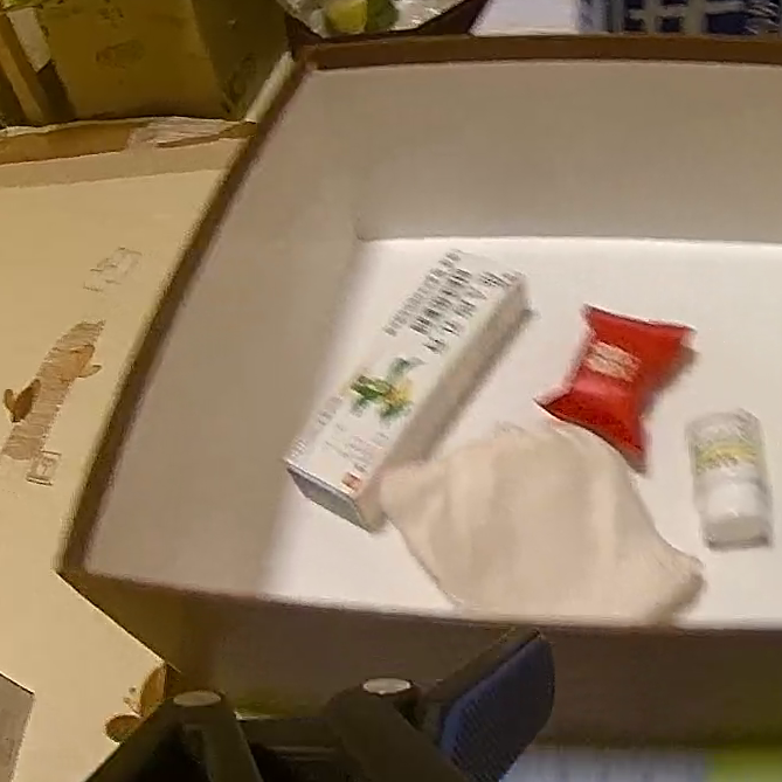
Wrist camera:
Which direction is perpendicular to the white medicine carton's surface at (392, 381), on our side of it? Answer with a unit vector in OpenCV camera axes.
[-0.24, -0.59, -0.77]
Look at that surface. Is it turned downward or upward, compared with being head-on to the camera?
upward
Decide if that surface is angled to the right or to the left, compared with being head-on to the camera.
to the left
